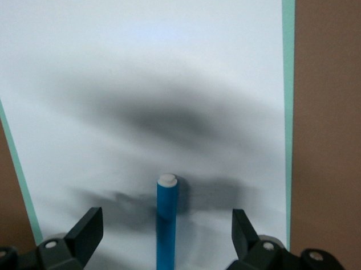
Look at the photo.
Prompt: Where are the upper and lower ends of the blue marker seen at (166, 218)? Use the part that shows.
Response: (168, 174) and (163, 269)

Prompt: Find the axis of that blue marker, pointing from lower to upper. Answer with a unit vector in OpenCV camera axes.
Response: (0.06, -0.97, -0.23)

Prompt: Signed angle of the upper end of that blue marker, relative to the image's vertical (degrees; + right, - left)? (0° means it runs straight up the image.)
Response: 3

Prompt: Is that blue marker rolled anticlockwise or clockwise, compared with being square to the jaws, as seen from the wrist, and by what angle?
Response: clockwise by 5°

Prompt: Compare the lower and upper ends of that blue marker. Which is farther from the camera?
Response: lower

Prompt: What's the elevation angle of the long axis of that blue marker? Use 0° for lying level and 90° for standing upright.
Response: 0°

